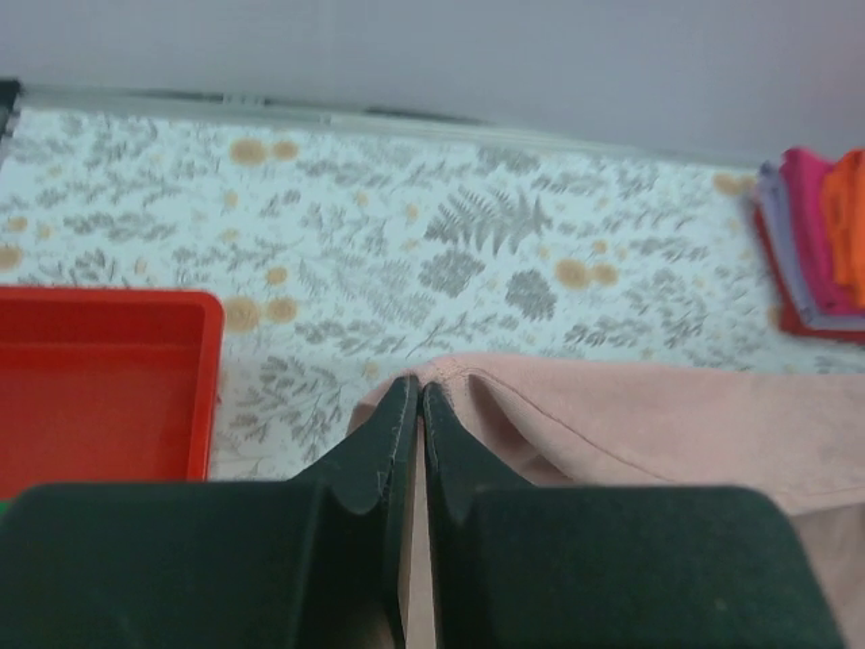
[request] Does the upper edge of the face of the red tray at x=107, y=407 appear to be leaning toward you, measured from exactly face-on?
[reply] No
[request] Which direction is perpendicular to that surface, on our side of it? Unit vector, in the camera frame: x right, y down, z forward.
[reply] [0.20, -0.41, -0.89]
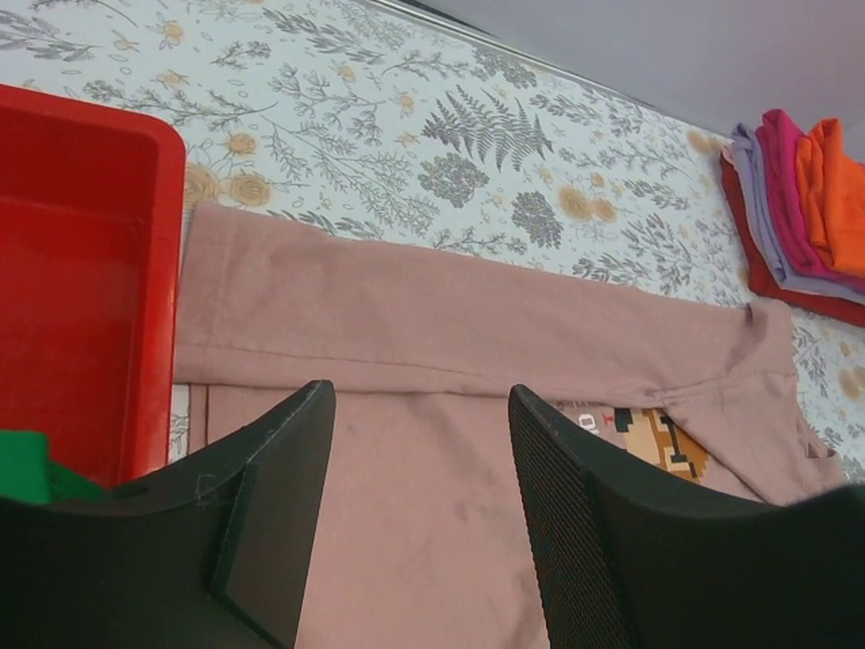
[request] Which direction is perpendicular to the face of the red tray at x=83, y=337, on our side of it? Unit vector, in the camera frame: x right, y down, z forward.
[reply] [0.42, -0.35, -0.84]
